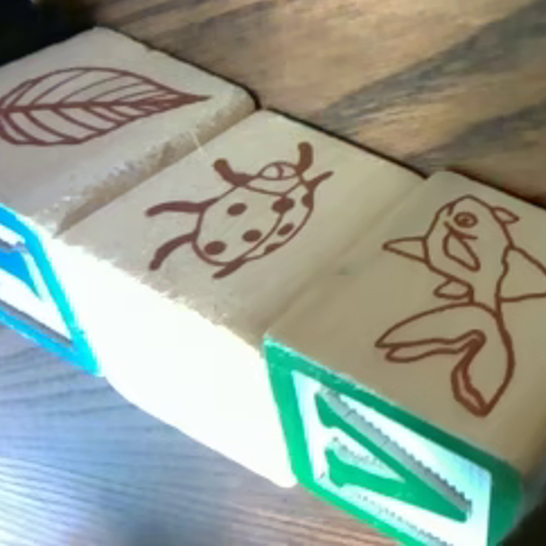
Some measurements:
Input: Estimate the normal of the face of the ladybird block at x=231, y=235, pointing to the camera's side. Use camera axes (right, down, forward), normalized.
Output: (-0.14, -0.67, -0.73)
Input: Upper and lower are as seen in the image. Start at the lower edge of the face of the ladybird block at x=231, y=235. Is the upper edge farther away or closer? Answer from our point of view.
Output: farther away
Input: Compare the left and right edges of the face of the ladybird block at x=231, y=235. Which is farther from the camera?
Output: left
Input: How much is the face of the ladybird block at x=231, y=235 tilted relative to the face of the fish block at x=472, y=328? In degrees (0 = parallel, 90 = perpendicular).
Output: 1°
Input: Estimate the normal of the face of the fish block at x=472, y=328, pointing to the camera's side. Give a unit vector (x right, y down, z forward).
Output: (-0.15, -0.66, -0.73)
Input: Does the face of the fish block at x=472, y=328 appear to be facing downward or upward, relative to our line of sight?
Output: up
